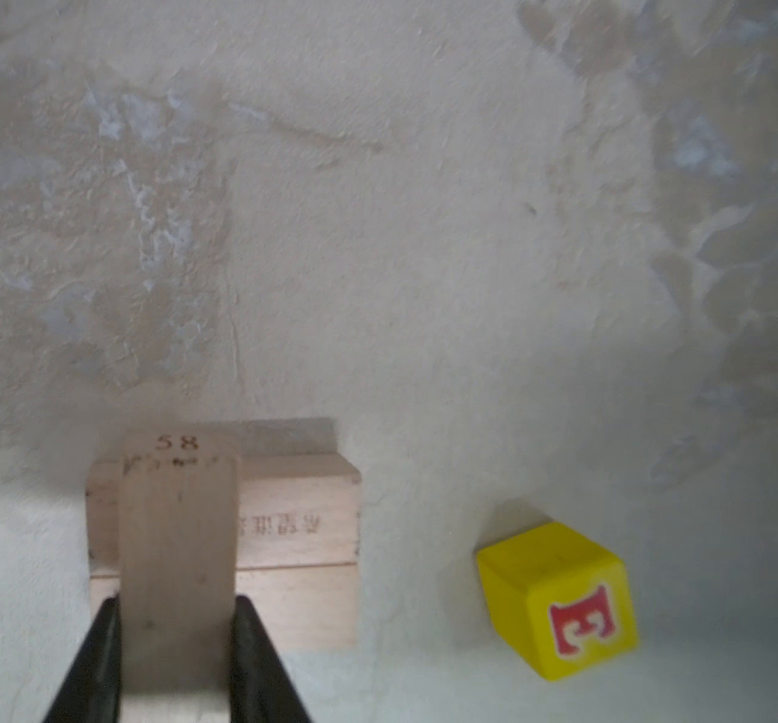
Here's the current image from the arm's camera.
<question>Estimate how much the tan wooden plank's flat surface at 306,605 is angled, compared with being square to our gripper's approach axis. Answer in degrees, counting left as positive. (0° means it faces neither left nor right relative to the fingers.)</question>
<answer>-2</answer>
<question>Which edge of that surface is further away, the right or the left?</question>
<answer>Right.</answer>
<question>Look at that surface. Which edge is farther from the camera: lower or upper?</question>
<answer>Lower.</answer>
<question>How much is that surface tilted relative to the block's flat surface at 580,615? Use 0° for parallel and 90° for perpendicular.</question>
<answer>2 degrees.</answer>
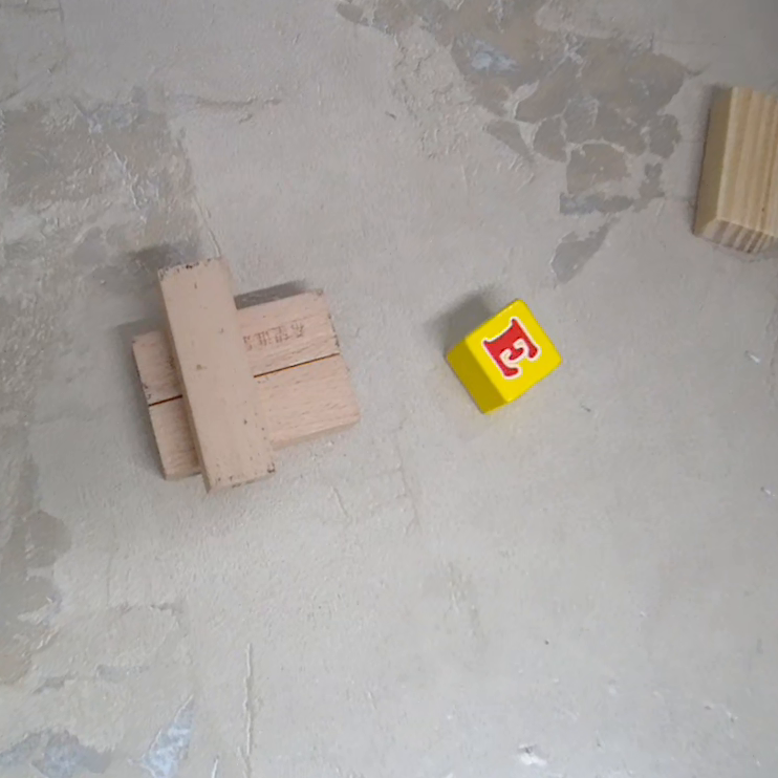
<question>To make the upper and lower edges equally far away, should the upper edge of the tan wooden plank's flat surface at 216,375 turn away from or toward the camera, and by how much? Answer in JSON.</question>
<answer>{"turn": "toward", "degrees": 18}</answer>
